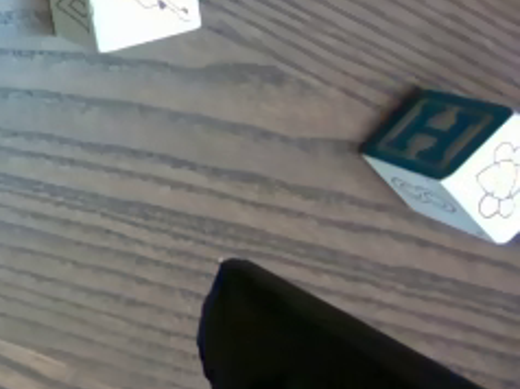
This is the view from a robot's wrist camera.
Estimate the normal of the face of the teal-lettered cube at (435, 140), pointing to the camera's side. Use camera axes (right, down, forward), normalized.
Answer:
(-0.43, -0.60, -0.68)
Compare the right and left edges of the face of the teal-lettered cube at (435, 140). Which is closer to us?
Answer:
Right.
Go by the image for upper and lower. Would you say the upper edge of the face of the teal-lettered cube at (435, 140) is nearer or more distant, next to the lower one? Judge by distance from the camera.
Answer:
More distant.
